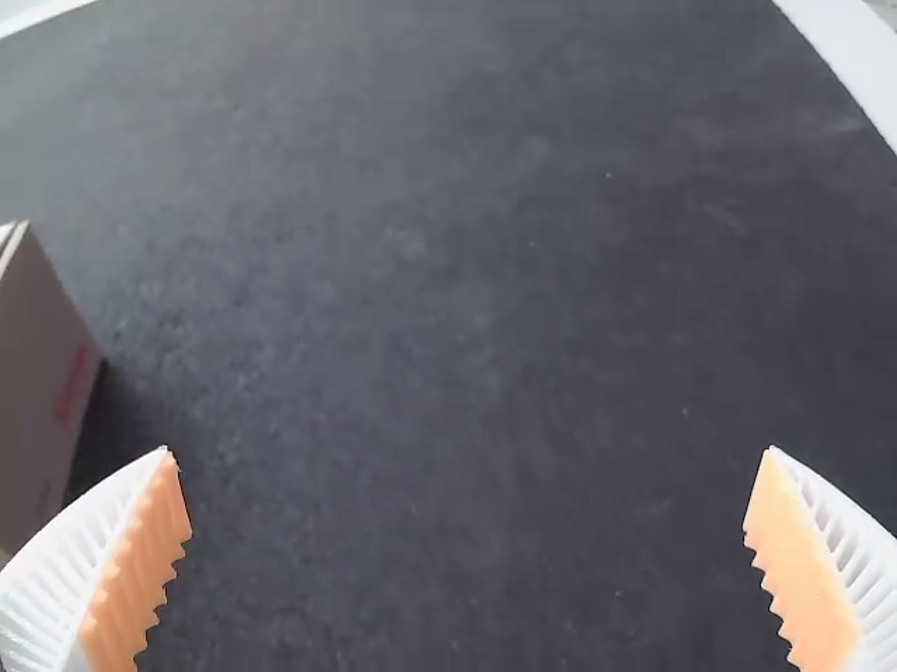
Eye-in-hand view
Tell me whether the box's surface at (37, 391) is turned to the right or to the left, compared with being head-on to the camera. Right
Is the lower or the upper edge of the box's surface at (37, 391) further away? Upper
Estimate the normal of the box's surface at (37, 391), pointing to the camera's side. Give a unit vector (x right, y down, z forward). x=0.99, y=-0.11, z=-0.07
